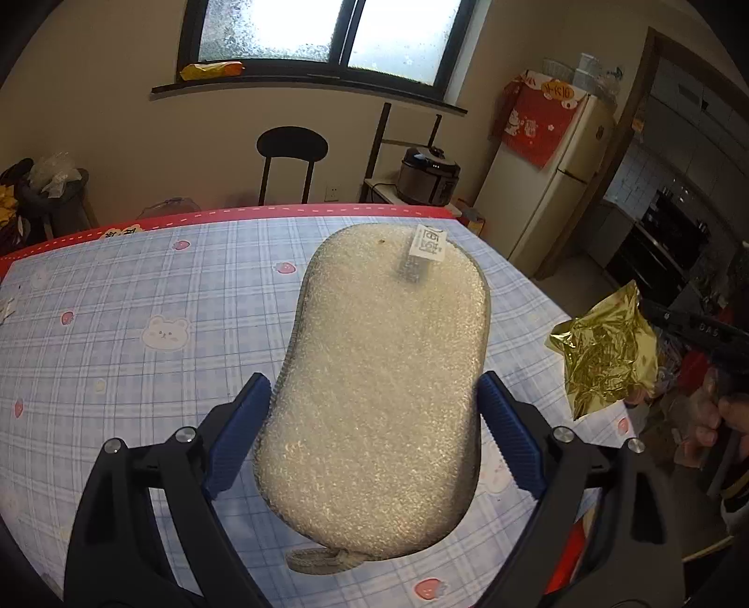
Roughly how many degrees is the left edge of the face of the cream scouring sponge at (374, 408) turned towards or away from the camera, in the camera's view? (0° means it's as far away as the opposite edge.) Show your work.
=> Normal (right, down, forward): x=0.06, y=-0.52, z=-0.85
Result: Towards by 4°
